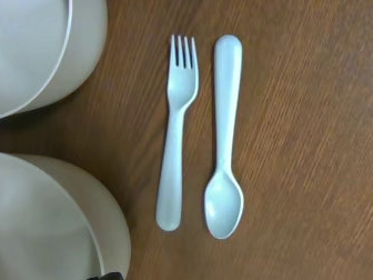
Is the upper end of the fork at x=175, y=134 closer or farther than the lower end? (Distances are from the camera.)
closer
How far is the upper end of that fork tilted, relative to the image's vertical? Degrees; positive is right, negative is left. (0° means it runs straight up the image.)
6
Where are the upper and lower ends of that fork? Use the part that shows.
x=186, y=36 and x=165, y=230
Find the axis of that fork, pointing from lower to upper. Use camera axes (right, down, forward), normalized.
[0.11, -0.98, -0.15]
